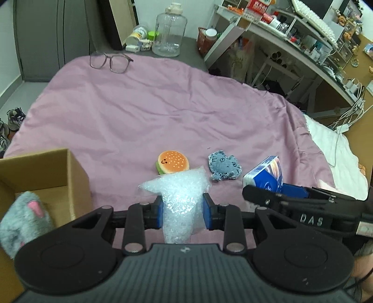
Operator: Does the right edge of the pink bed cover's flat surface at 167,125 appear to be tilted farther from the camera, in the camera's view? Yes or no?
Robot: Yes.
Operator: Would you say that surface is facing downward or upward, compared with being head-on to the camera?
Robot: Up.
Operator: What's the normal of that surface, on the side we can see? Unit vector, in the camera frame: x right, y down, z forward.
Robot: (0.27, -0.54, -0.80)
